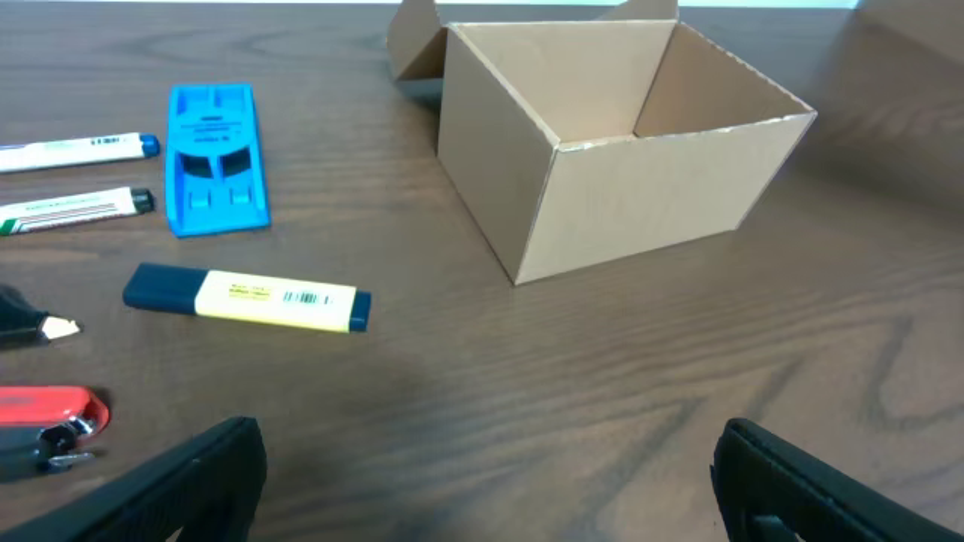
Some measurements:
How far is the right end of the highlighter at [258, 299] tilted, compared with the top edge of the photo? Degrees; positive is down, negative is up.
7
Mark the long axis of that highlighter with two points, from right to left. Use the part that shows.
[369, 313] and [125, 283]
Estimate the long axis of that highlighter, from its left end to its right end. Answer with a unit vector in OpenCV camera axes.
x=0.98, y=0.13, z=0.12
